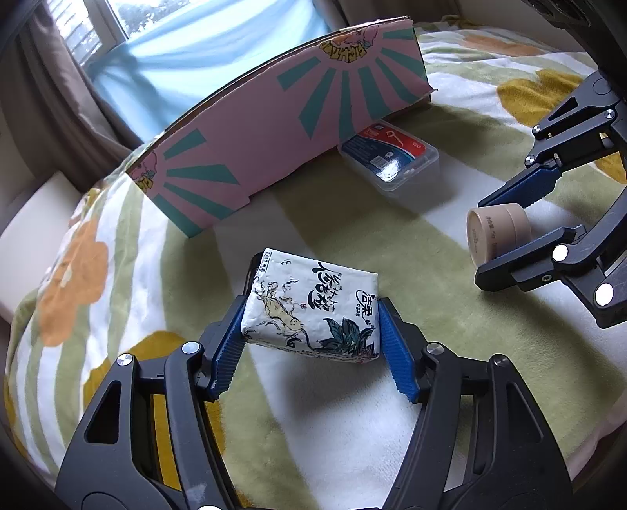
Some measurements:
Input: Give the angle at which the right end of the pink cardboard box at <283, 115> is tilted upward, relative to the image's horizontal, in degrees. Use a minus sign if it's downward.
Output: 31
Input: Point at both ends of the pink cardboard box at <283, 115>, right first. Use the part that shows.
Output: <428, 51> and <156, 212>
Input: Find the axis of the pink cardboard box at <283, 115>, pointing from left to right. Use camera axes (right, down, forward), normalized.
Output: [0.85, -0.52, -0.12]
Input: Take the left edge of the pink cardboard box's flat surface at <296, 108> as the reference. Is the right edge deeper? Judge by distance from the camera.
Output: yes
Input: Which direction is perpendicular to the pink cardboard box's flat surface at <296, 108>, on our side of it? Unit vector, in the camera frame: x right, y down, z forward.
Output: [0.30, 0.64, -0.71]
